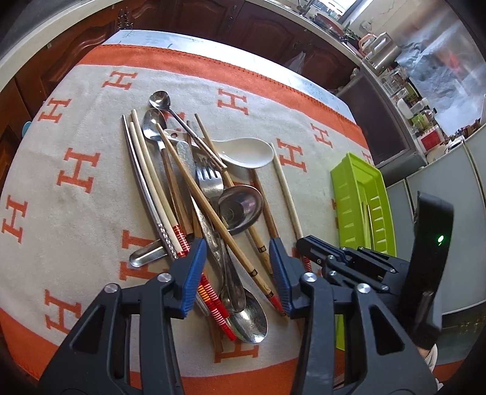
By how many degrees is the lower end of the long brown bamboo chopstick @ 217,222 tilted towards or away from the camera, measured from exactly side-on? 2° away
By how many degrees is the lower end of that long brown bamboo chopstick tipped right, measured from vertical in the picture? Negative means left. 34
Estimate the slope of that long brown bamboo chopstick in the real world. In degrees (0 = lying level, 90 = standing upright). 3°
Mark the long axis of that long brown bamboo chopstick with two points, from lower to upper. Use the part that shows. 285,314 and 156,124
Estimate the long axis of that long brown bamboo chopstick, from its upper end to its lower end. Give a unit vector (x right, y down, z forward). [0.56, 0.83, -0.01]
